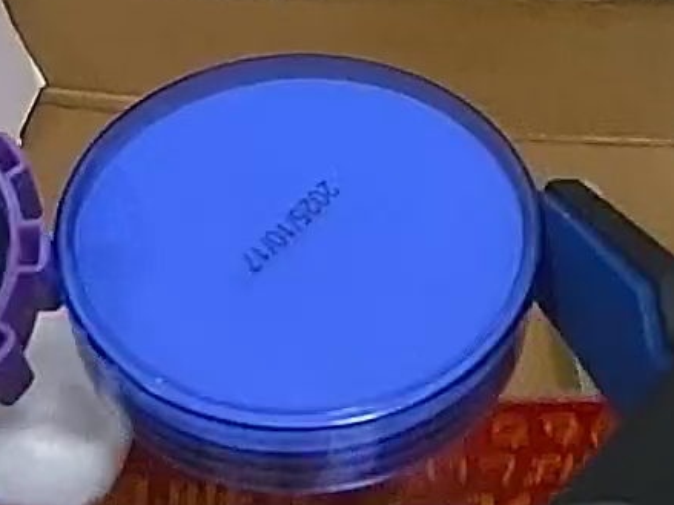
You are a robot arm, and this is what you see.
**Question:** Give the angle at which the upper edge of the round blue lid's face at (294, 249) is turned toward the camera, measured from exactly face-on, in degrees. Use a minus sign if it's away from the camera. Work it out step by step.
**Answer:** Normal (right, down, forward): [-0.03, -0.58, -0.81]
Result: -36

